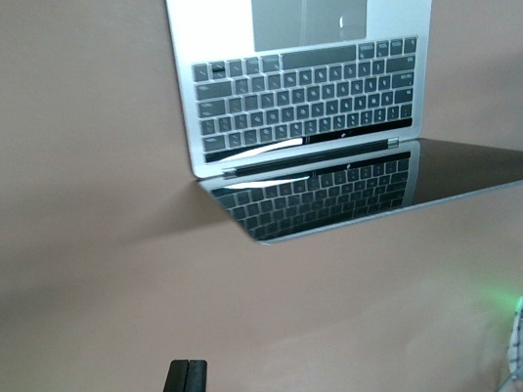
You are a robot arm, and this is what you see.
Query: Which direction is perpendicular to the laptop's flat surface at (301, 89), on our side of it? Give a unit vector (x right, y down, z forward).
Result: (0.36, 0.26, -0.90)
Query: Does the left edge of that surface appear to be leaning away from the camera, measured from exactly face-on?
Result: No.
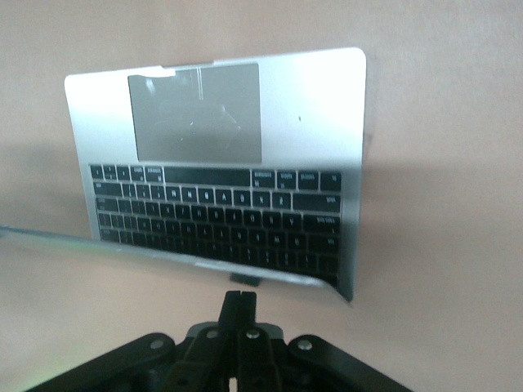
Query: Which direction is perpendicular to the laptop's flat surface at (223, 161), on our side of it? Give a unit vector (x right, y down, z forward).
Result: (-0.35, 0.24, -0.90)
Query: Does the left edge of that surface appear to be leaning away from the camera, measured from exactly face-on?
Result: Yes.
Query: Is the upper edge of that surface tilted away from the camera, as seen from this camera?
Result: No.
